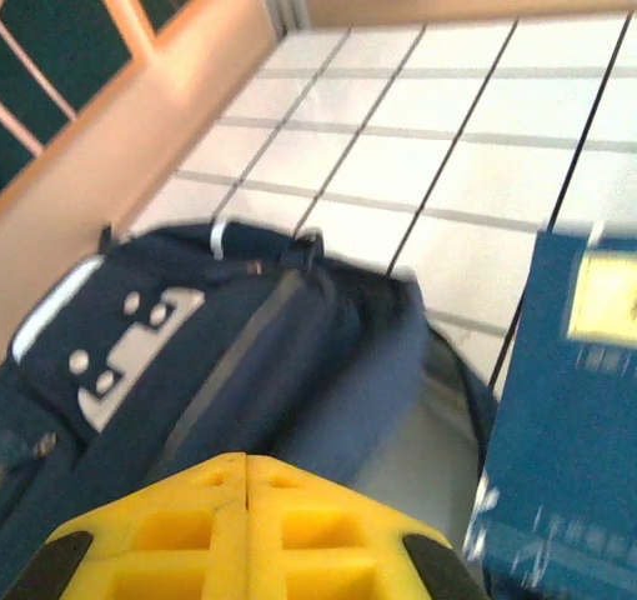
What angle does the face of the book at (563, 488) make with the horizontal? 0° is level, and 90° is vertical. 9°.
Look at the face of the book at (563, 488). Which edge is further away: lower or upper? Upper.
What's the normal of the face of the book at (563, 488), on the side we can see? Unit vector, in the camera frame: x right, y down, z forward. x=-0.32, y=-0.48, z=-0.82
